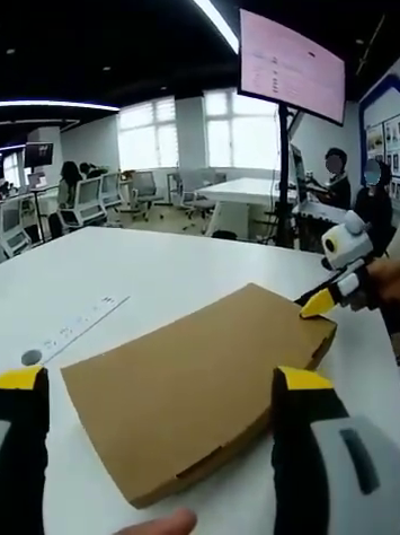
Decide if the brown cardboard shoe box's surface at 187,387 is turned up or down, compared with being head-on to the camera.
Up.

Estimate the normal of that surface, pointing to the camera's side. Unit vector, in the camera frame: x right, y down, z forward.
x=0.01, y=-0.90, z=-0.43

